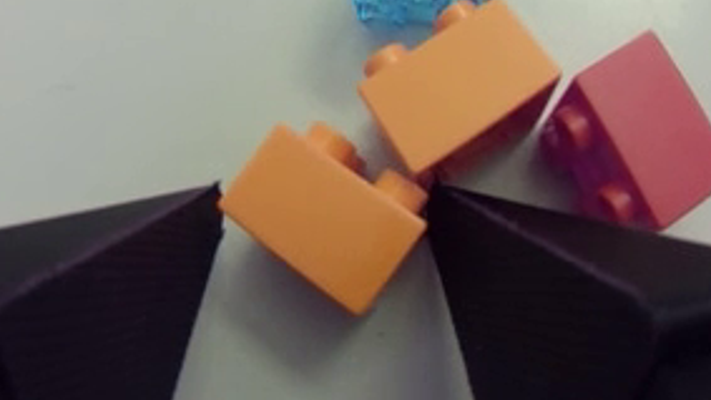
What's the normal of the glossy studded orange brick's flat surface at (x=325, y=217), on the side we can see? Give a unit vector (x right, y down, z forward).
[-0.16, -0.08, -0.98]
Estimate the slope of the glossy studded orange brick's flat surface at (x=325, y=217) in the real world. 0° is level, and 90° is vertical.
2°
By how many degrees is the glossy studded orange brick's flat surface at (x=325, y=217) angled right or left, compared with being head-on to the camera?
left by 12°
